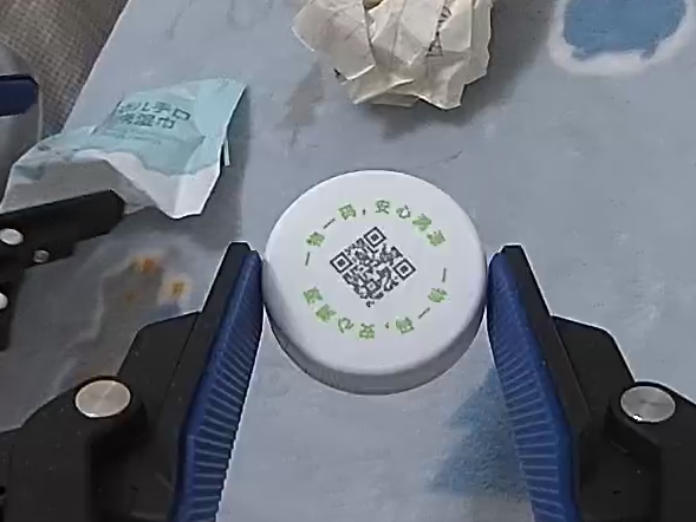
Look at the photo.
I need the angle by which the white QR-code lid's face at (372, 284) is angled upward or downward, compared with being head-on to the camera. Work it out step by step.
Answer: Normal (right, down, forward): (-0.10, -0.32, -0.94)
Result: 17 degrees upward.
